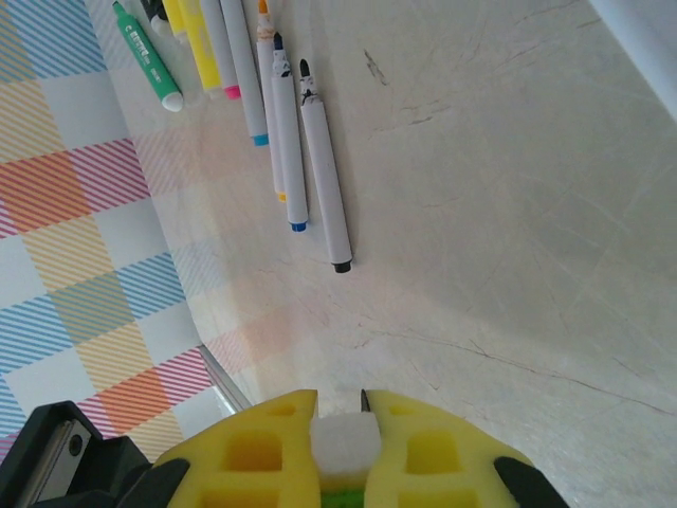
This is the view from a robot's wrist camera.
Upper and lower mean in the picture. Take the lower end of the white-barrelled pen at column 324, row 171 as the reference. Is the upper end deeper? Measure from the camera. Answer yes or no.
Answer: no
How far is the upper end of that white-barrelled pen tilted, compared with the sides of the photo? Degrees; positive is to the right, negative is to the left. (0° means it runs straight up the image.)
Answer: -11
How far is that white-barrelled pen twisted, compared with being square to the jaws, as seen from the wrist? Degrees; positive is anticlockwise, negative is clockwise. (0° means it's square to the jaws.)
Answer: 10
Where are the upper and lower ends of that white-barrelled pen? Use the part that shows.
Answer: column 302, row 60 and column 345, row 272
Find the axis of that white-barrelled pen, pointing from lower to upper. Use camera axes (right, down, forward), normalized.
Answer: [-0.19, -0.92, -0.35]
